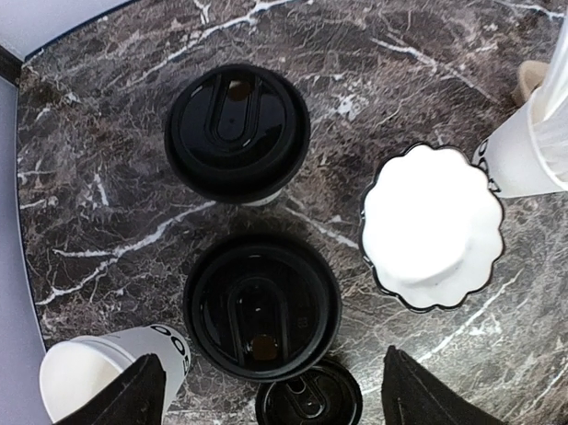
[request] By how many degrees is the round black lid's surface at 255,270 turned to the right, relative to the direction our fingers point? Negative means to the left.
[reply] -4
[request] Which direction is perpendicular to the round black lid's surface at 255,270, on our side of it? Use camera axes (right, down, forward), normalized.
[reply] x=-0.02, y=-0.16, z=-0.99
